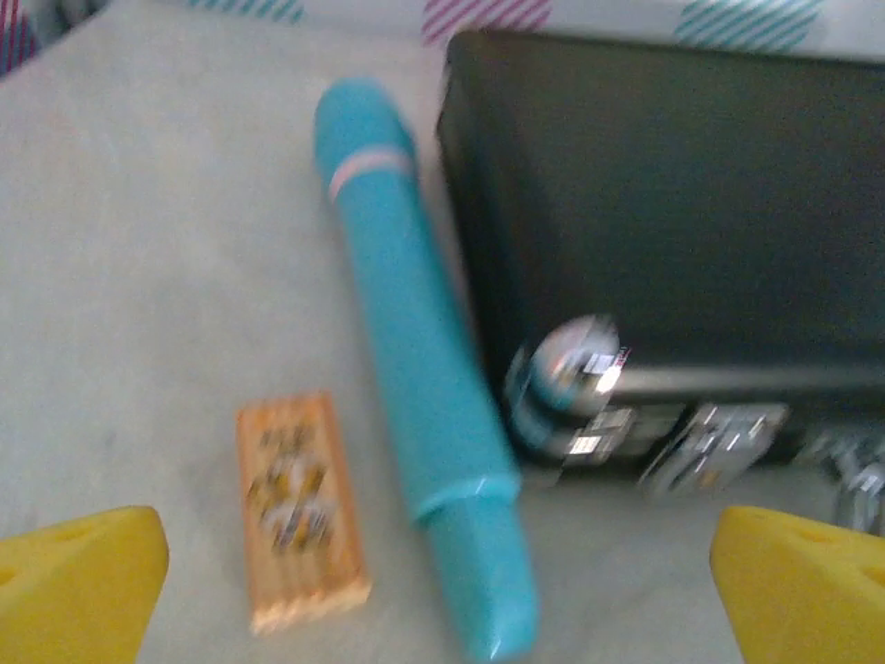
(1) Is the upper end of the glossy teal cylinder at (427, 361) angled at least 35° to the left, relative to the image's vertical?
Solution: no
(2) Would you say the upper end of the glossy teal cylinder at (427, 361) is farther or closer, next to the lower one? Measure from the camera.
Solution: farther
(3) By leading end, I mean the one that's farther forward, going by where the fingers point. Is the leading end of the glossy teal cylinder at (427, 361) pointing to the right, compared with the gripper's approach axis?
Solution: no
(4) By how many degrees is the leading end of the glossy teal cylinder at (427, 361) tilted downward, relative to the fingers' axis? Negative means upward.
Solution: -29
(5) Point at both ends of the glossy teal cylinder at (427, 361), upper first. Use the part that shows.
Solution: (345, 79) and (513, 656)
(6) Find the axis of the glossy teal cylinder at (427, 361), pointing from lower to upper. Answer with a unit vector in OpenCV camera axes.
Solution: x=-0.25, y=-0.79, z=0.56
